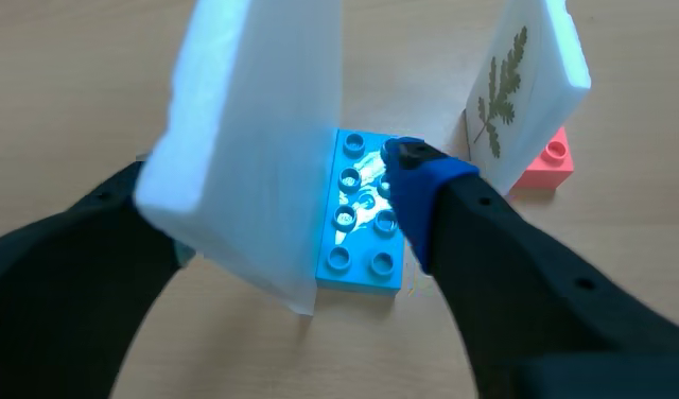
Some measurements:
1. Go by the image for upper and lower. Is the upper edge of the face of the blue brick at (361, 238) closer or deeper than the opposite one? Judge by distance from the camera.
deeper
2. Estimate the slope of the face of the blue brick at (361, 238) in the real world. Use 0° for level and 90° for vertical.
0°
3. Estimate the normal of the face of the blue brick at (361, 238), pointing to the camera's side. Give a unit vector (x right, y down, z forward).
x=-0.04, y=-0.33, z=-0.94
